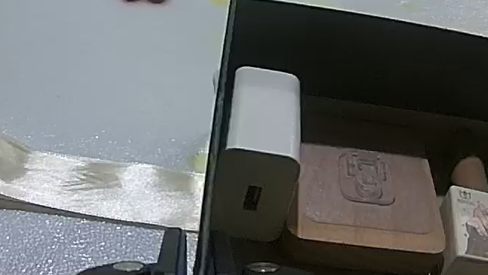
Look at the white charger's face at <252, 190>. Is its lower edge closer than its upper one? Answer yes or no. No
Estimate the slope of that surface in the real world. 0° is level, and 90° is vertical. 83 degrees
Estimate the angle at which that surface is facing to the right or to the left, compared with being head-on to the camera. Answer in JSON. {"direction": "none", "degrees": 0}
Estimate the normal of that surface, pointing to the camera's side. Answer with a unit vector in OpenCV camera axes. (-0.01, 0.56, -0.83)
